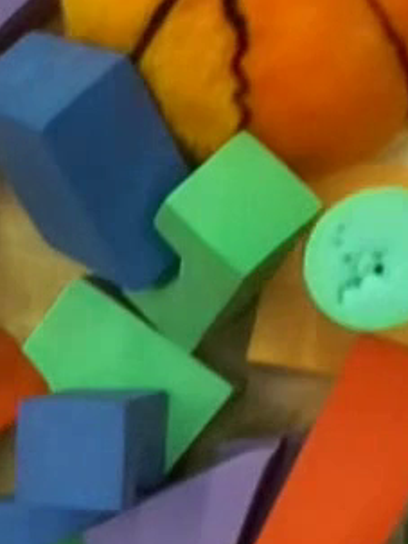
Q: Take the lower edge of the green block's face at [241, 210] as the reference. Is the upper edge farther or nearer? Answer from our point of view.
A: Farther.
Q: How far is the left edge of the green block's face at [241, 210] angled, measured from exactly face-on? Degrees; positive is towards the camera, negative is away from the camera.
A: 5
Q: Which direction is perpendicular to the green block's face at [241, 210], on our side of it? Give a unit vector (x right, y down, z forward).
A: [0.07, -0.25, -0.96]
